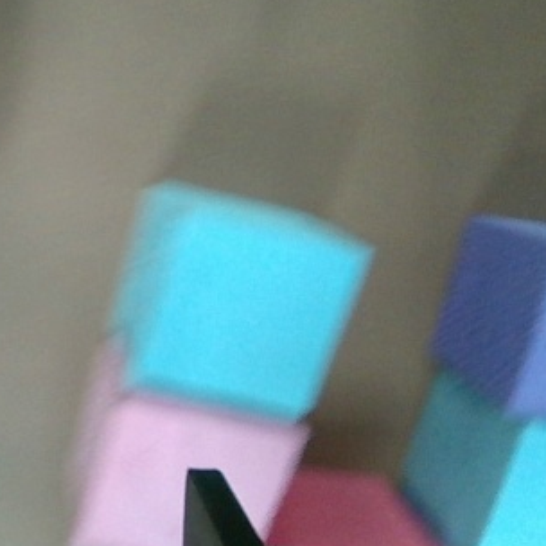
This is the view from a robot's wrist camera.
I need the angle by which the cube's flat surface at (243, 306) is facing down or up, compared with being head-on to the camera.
Down by 20 degrees
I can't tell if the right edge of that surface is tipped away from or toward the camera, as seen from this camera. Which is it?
Away
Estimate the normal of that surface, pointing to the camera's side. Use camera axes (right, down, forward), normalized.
x=0.28, y=0.29, z=-0.92
